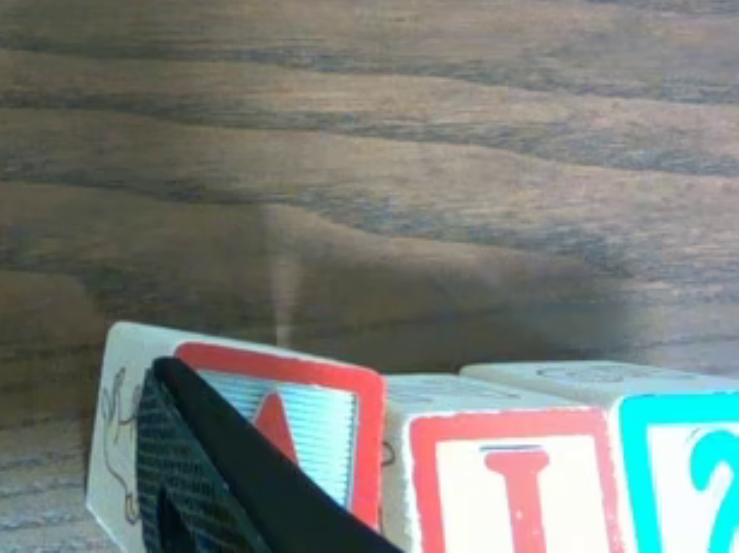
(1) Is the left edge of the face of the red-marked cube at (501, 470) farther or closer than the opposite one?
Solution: Closer.
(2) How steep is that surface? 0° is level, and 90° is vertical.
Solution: 1°.
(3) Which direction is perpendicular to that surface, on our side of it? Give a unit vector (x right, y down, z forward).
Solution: [0.55, -0.02, -0.84]
